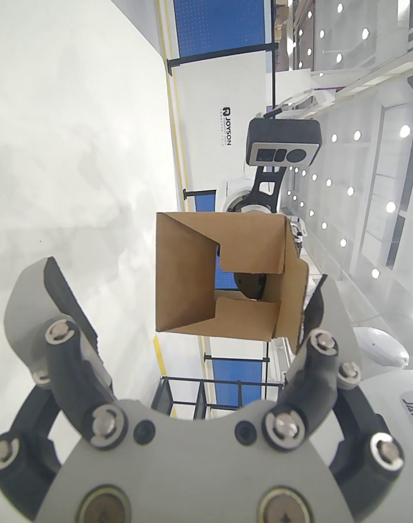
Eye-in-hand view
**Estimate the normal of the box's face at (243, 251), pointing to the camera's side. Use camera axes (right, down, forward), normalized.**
x=-0.15, y=0.21, z=-0.96

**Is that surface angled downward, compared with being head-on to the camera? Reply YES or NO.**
YES

